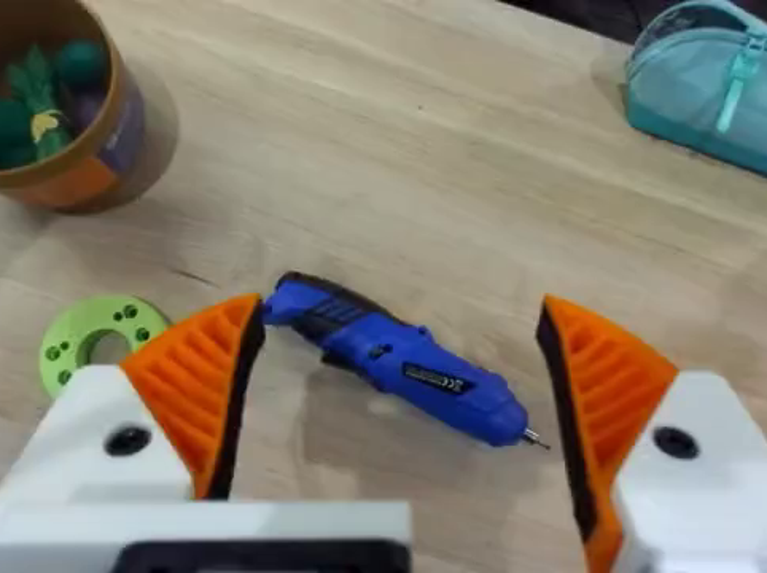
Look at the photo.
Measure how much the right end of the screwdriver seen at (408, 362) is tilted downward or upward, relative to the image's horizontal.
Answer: 30 degrees downward
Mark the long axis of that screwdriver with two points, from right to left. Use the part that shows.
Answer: (547, 444) and (275, 284)
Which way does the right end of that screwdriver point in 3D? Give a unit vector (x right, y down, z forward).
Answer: [0.86, 0.50, -0.07]
